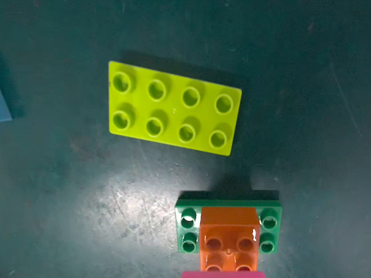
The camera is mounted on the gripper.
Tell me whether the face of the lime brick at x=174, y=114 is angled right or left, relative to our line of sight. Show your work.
Normal (right, down, forward): (-0.13, 0.18, -0.97)
Result: Left
